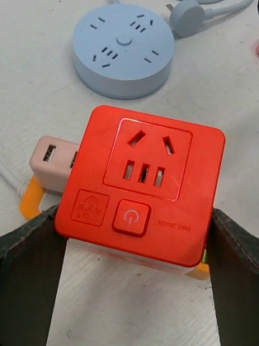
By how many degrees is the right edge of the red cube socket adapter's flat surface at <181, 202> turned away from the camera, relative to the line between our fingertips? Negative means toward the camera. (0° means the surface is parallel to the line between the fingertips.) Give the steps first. Normal (right, down, forward): x=-0.07, y=-0.33, z=-0.94
Line between the fingertips: x=1.00, y=0.00, z=-0.07
Result: -1
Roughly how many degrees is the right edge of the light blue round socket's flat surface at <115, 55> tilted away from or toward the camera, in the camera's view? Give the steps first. Normal (right, down, forward): x=0.04, y=-0.40, z=-0.91
Result: Away by 1°
